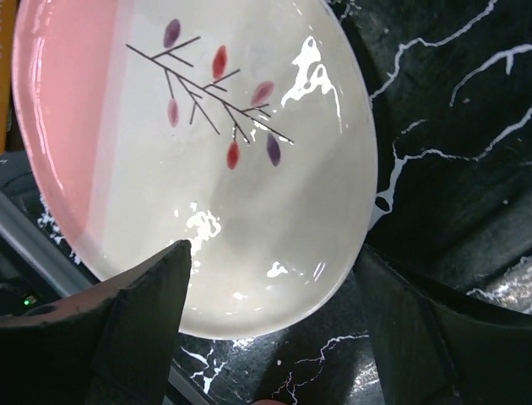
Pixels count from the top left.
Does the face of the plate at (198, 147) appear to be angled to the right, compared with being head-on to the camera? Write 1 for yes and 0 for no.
0

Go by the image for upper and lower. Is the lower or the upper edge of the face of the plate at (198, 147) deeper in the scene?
lower

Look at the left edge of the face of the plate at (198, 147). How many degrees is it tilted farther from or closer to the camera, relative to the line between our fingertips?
23° farther

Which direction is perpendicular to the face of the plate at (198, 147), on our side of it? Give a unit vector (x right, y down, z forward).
(-0.41, 0.32, -0.85)

